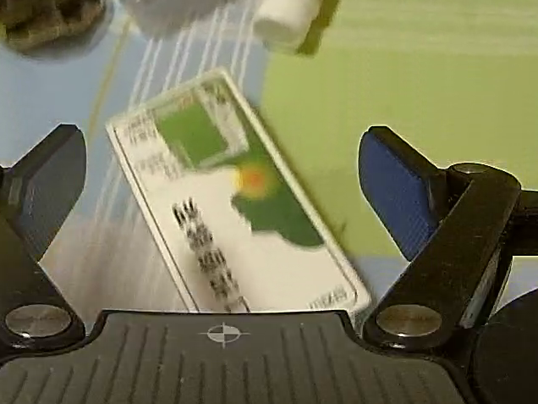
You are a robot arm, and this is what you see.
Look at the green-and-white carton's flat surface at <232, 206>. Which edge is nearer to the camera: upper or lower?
the lower edge
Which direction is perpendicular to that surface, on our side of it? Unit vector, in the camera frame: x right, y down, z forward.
(-0.10, -0.37, -0.93)
